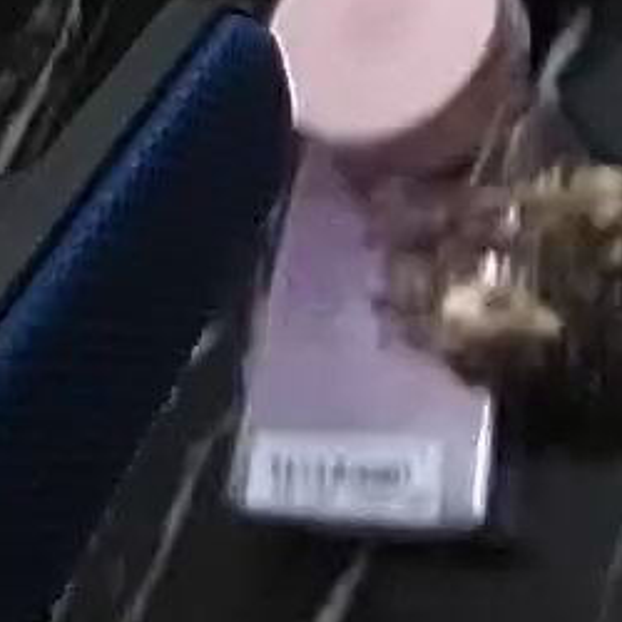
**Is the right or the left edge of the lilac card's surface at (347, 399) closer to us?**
The right edge

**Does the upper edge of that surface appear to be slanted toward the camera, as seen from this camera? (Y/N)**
N

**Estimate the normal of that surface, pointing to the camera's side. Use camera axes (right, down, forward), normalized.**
x=-0.45, y=-0.42, z=-0.79

